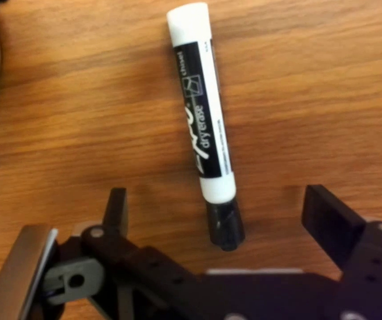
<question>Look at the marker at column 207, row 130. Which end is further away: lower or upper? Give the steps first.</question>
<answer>Ends: upper column 184, row 5; lower column 229, row 250
Axis, lower to upper (right, down, forward): x=-0.19, y=-0.94, z=-0.28
Result: Lower.</answer>
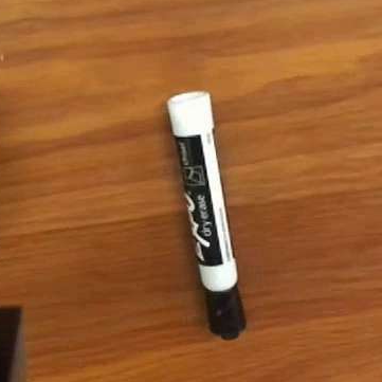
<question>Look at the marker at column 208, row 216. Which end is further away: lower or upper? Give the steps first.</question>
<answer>Ends: upper column 185, row 93; lower column 231, row 339
Axis, lower to upper (right, down, forward): x=-0.18, y=-0.92, z=-0.34
Result: Lower.</answer>
